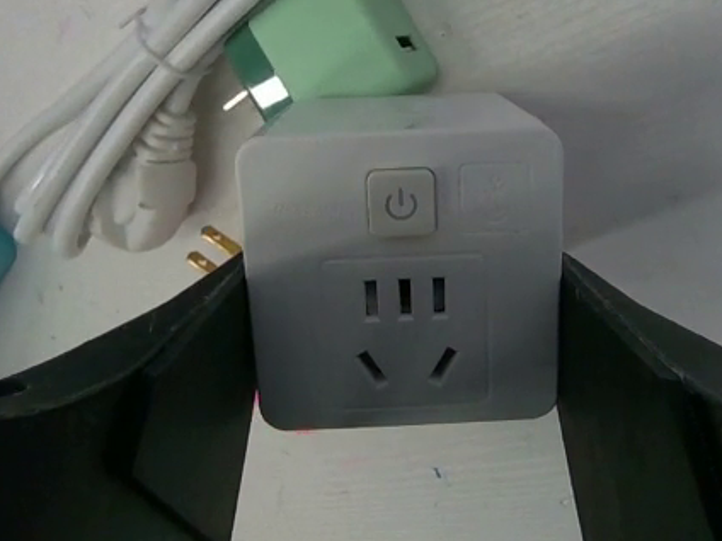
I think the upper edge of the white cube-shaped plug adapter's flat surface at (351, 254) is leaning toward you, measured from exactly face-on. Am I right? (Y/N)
Y
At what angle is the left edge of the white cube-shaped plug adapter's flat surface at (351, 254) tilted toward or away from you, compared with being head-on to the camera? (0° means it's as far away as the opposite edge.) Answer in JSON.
{"direction": "away", "degrees": 6}
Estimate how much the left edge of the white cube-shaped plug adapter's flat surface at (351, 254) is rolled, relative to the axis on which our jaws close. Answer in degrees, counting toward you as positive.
0
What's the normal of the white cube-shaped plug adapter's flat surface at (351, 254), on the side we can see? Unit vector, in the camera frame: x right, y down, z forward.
[-0.08, 0.30, -0.95]
